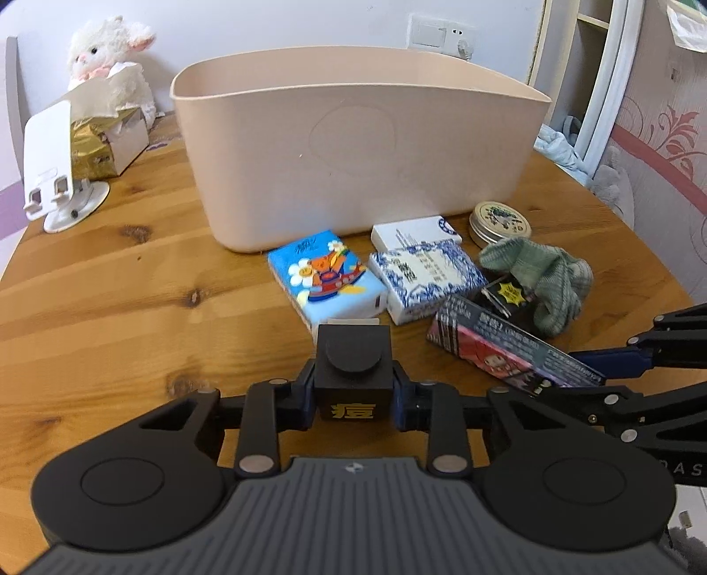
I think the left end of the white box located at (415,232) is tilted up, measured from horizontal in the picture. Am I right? No.
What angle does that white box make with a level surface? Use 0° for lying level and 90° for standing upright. 1°.
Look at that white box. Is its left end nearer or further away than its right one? Nearer.
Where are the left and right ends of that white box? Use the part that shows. (371,239) and (460,226)
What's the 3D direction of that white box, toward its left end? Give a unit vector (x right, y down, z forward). (-0.94, 0.20, -0.27)
